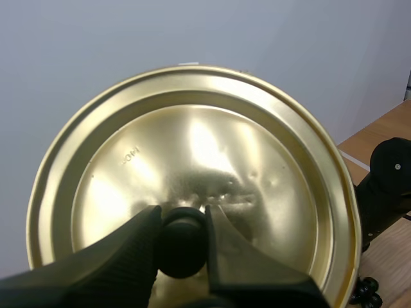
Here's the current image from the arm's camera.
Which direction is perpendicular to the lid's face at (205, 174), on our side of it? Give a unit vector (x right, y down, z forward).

x=-0.08, y=0.00, z=-1.00

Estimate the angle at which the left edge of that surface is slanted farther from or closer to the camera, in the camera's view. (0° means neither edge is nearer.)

Farther from the camera by 4°.

